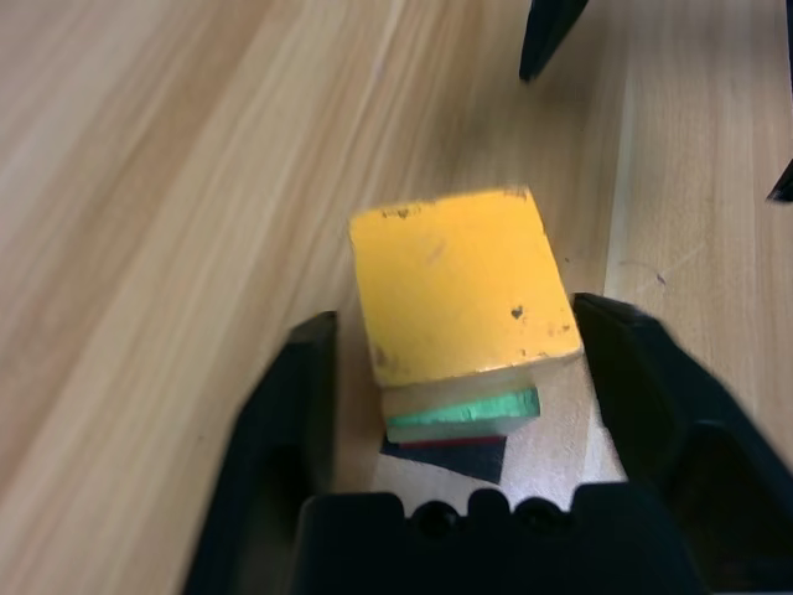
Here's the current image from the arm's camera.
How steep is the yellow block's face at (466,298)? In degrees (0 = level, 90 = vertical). 7°
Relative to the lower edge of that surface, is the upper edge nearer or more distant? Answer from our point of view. more distant
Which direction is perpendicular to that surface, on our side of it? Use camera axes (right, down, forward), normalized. (-0.11, -0.35, -0.93)
